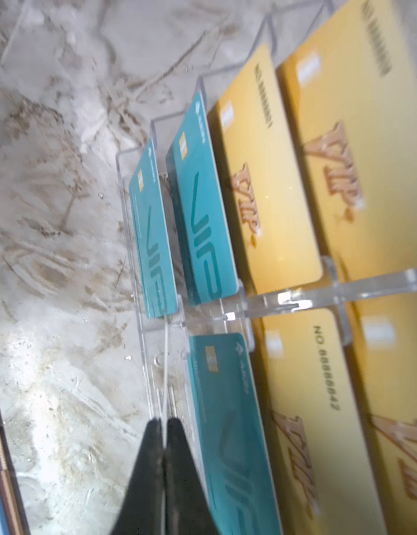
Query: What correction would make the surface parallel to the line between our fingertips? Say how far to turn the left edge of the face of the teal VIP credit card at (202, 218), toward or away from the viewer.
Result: Turn it toward the viewer by 67°.
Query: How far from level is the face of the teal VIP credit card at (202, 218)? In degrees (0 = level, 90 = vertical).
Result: 63°.
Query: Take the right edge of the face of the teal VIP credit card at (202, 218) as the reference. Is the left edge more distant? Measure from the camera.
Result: Yes.
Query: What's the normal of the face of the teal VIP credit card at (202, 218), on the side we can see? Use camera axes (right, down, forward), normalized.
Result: (-0.85, 0.07, -0.52)
